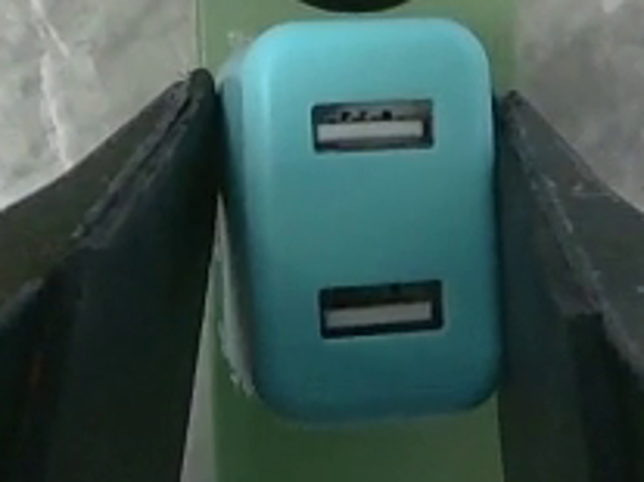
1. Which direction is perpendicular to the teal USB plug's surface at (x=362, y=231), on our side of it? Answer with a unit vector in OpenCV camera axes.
x=0.03, y=0.12, z=-0.99
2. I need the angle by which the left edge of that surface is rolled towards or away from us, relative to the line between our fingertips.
6 deg towards
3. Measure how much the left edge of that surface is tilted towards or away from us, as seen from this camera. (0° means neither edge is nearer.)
4 deg towards
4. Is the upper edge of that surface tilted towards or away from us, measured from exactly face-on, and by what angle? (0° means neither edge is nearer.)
6 deg towards
